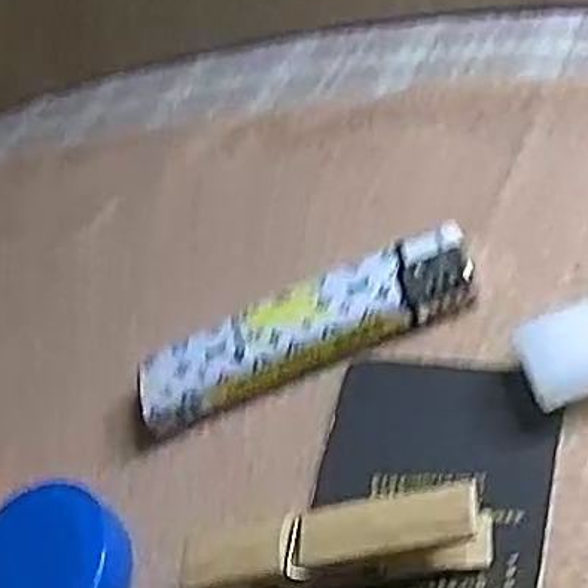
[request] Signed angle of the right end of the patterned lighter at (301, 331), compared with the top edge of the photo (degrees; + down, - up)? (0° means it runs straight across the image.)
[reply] -24
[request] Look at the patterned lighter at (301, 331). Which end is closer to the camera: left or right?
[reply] The right end
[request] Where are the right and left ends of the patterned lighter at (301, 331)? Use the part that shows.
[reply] (476, 259) and (130, 414)
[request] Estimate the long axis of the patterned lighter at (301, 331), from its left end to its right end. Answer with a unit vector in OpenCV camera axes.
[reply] (0.91, -0.40, -0.13)
